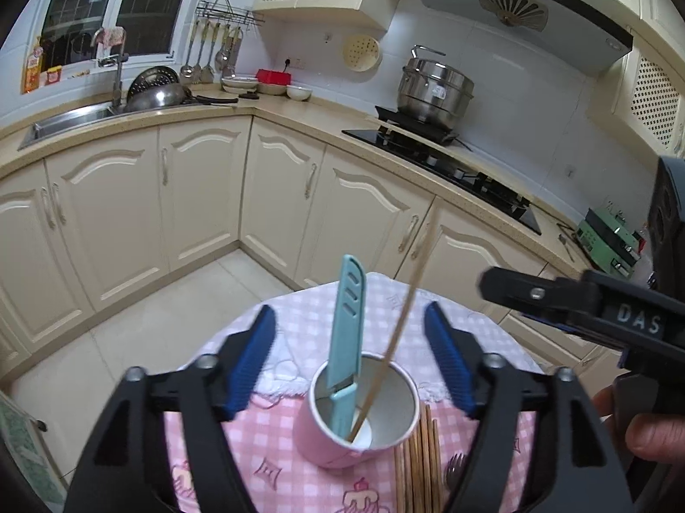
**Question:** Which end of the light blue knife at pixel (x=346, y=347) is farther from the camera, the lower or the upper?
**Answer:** Lower.

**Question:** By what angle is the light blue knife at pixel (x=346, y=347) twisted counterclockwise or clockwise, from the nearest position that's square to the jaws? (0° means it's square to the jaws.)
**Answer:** 4° clockwise.

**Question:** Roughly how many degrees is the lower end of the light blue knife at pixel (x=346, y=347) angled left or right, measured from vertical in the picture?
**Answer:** 5° left.

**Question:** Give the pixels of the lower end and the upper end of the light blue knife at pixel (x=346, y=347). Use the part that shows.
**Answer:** (x=338, y=438) and (x=354, y=255)

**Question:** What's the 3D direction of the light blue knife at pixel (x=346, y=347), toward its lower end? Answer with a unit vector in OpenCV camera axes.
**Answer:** (-0.08, 0.99, 0.10)

